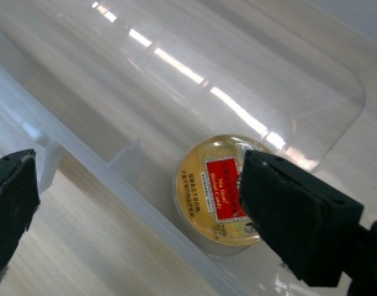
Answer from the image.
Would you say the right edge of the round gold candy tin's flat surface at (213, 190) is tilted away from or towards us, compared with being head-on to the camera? away
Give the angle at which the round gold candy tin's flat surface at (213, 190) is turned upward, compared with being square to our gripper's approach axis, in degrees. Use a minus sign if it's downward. 29
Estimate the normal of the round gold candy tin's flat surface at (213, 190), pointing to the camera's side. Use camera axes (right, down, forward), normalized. x=0.13, y=-0.18, z=-0.98
